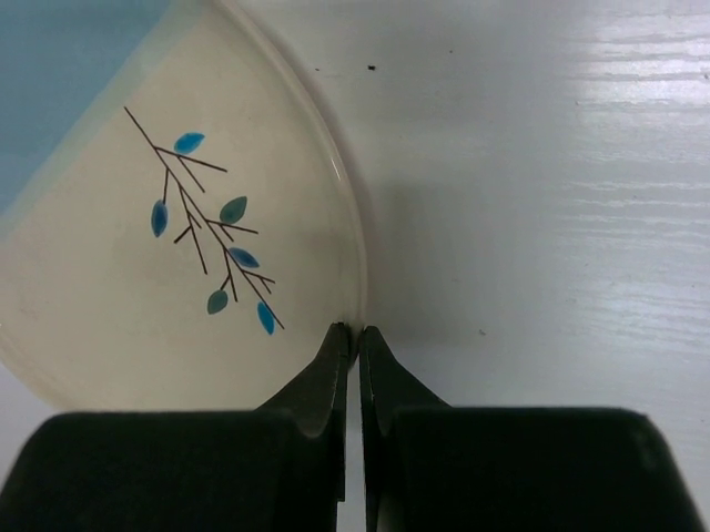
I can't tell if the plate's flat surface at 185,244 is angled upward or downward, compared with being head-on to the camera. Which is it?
down
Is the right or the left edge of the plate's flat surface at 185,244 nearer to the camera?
right
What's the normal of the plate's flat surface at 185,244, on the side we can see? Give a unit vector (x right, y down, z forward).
[-0.31, 0.33, -0.89]
